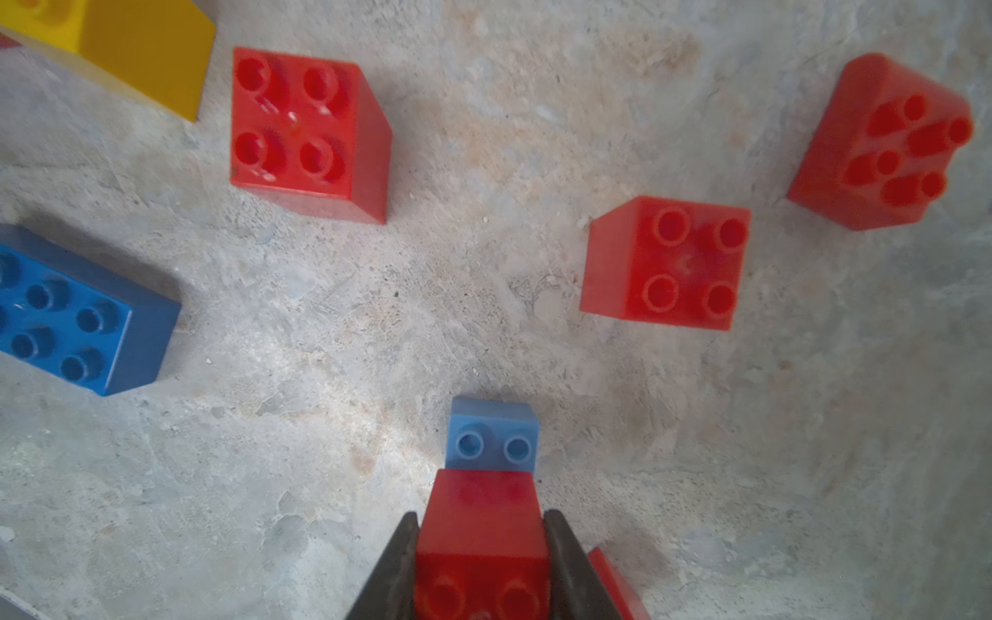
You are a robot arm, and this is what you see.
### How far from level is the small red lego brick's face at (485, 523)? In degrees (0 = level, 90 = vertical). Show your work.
Normal (right, down, forward): [0.06, -1.00, -0.04]
Up: [0.06, 0.09, -0.99]
Result: 88°

